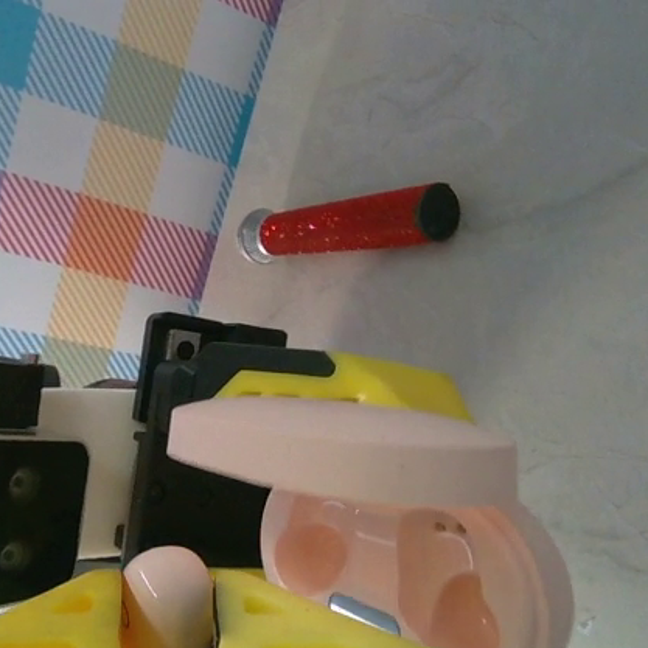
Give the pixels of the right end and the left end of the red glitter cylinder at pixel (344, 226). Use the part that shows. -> (459, 211) and (239, 240)
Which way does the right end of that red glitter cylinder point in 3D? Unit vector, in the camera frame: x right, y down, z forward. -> (0.64, 0.06, -0.77)
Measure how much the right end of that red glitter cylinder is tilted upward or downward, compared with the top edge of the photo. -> upward by 8°
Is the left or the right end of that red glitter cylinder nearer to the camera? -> the right end
